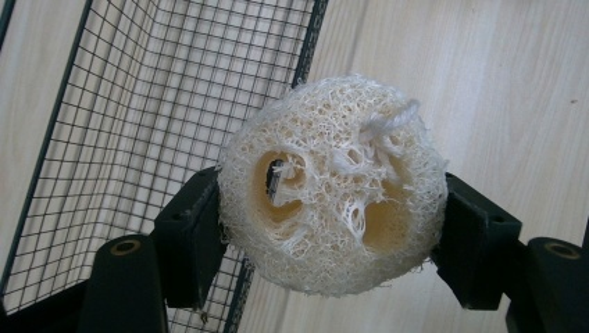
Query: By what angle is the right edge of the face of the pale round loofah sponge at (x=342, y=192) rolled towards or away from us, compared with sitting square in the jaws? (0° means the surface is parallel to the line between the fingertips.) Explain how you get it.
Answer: Normal (right, down, forward): [0.03, 0.06, -1.00]
Line between the fingertips: [1.00, 0.00, 0.00]
Result: 2° away
